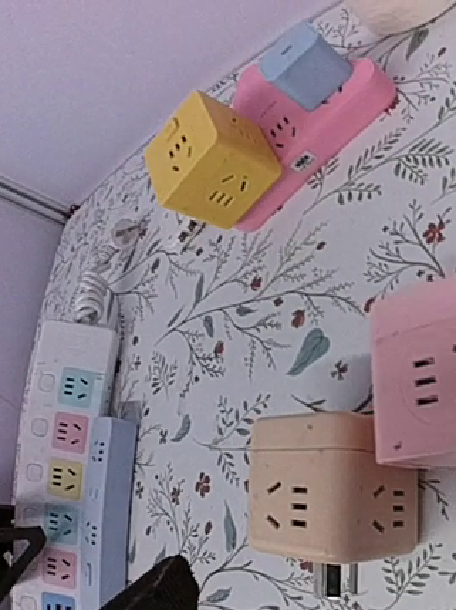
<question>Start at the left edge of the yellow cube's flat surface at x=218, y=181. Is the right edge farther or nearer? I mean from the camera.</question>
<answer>farther</answer>
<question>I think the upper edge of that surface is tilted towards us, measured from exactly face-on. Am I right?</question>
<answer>yes</answer>
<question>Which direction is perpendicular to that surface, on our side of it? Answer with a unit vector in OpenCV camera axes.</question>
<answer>x=0.33, y=0.77, z=-0.54</answer>
